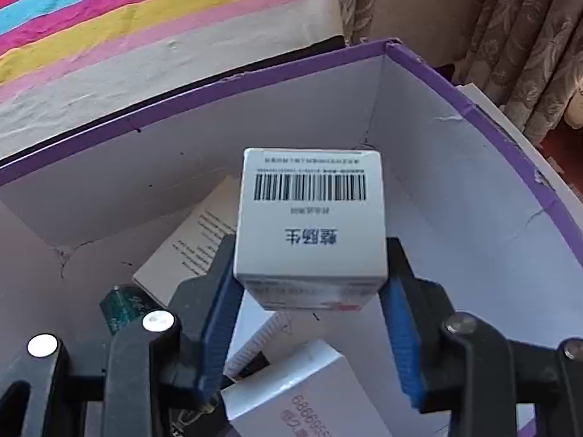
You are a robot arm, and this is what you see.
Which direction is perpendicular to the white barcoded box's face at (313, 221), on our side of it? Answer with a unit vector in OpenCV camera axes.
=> x=-0.04, y=-0.36, z=-0.93
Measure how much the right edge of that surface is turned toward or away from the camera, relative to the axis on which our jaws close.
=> 0°
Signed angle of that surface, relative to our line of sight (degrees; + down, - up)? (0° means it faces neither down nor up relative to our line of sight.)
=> -21
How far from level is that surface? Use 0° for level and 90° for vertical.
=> 8°
